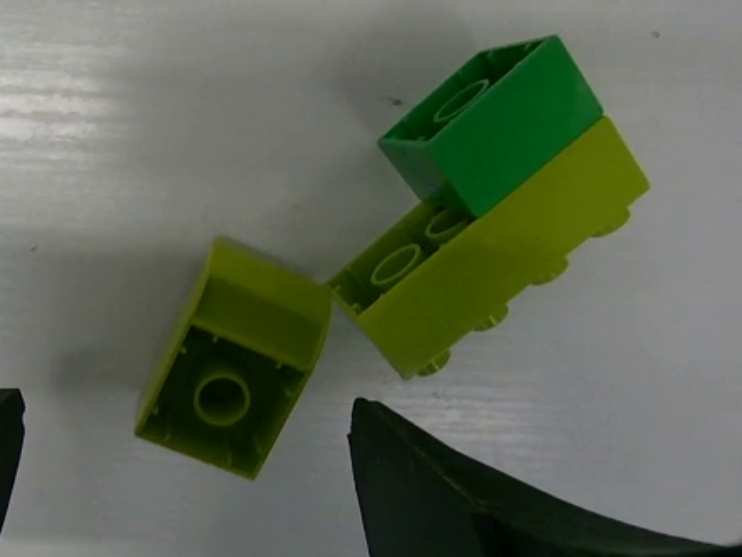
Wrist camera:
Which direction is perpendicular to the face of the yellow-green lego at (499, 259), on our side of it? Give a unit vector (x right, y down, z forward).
x=0.28, y=0.22, z=-0.93
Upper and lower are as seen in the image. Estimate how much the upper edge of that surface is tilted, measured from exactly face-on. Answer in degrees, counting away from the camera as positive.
-13
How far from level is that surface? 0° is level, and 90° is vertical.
0 degrees
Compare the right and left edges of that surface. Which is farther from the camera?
The right edge
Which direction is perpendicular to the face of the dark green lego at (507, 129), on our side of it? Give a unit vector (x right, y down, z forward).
x=0.27, y=0.22, z=-0.94
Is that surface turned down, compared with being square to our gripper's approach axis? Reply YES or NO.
NO
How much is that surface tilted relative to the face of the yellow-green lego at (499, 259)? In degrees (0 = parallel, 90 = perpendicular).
1 degree
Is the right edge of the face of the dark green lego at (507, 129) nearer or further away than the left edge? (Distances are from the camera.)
Further away
